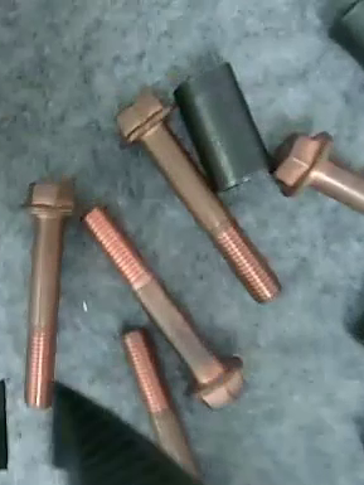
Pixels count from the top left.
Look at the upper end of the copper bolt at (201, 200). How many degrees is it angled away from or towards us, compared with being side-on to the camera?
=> 8° towards us
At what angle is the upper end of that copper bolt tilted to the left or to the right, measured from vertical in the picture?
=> 36° to the left
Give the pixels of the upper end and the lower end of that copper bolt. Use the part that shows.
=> (130, 102) and (273, 299)
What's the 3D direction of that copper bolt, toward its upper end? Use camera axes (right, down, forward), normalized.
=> [-0.58, -0.80, -0.17]
